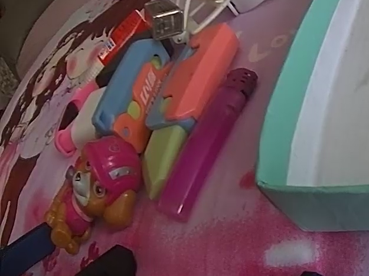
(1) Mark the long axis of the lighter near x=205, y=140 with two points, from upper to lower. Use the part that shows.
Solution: x=250, y=69 and x=168, y=216
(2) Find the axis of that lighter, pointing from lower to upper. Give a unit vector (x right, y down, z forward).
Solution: [0.51, -0.80, 0.32]
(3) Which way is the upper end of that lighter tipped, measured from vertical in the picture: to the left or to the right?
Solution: right
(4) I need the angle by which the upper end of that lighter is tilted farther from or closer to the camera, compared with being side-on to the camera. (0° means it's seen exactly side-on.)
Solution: farther by 21°
